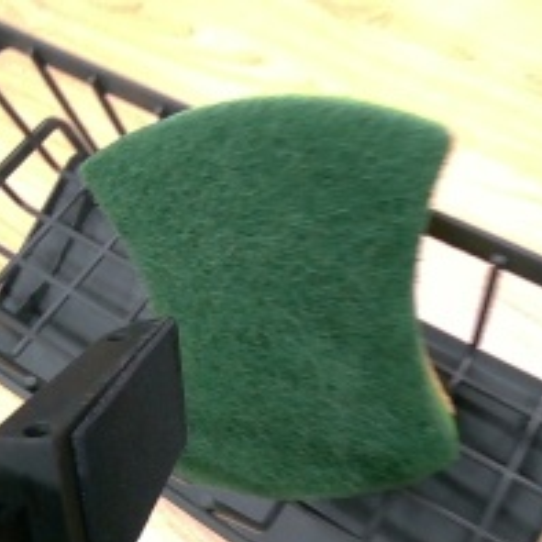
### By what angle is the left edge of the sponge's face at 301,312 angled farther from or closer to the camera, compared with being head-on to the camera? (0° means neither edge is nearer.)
Farther by 7 degrees.

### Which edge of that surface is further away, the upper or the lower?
Lower.

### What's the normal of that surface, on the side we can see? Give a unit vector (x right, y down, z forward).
[-0.16, 0.33, -0.93]

